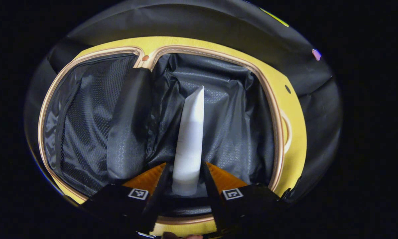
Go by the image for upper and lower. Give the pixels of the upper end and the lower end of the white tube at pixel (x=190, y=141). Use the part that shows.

(x=195, y=85) and (x=183, y=196)

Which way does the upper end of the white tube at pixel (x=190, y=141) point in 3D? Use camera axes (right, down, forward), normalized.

(0.06, -0.95, 0.30)

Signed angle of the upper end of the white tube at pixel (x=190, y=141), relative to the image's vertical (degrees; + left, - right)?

-6

